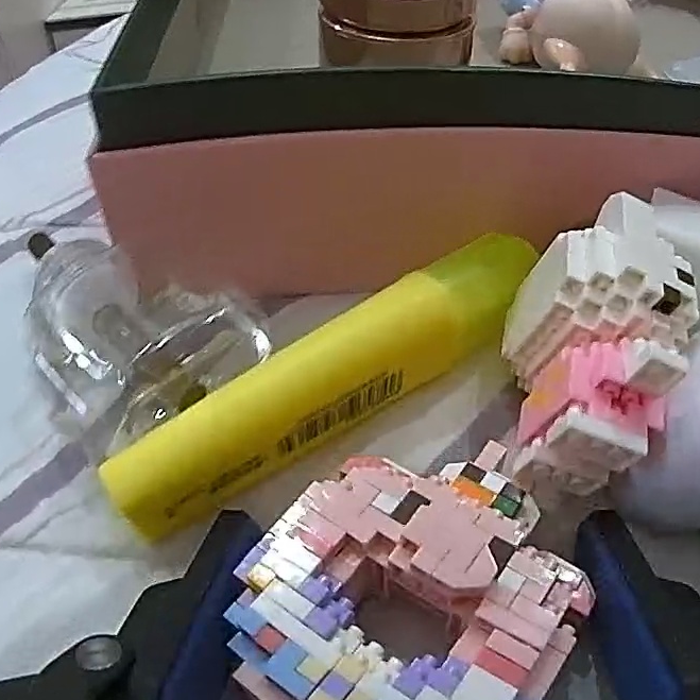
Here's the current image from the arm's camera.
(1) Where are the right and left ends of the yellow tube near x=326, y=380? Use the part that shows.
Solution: x=535, y=250 and x=119, y=512
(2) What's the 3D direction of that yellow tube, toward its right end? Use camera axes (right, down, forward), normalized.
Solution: [0.80, -0.49, 0.34]
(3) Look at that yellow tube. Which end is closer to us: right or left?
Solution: Left
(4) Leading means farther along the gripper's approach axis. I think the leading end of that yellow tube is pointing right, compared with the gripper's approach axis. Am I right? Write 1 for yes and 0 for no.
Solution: 1
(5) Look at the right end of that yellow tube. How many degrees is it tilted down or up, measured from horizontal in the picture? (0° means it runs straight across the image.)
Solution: Up by 32°
